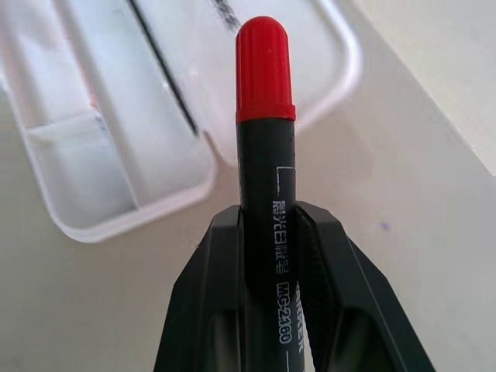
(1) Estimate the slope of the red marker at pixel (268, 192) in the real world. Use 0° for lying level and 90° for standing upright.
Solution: 12°
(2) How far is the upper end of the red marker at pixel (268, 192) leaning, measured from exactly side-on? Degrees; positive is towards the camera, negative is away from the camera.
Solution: -6
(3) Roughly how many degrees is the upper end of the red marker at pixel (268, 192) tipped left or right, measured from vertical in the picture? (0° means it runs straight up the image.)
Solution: left by 2°
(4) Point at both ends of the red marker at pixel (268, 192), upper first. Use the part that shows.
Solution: (261, 17) and (274, 371)
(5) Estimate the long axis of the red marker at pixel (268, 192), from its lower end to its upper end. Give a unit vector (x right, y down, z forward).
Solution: (-0.03, -0.99, 0.10)
